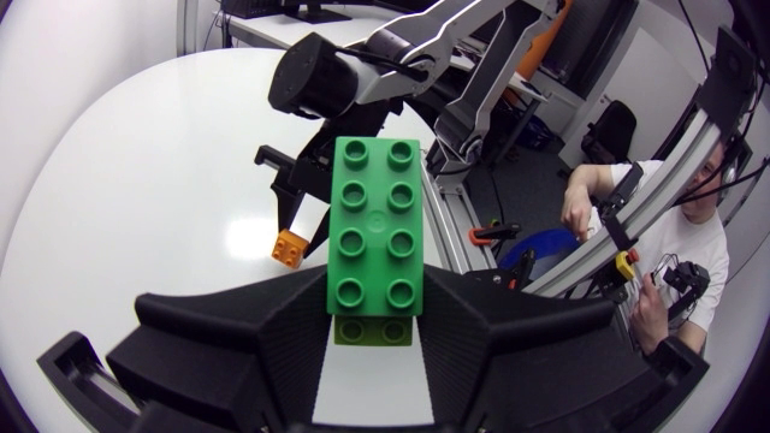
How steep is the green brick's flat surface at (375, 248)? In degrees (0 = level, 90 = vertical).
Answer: 29 degrees.
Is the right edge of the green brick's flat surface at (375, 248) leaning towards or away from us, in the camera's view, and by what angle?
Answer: 0 degrees.
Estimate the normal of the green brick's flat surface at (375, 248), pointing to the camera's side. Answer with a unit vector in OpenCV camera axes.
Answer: [0.03, -0.23, -0.97]
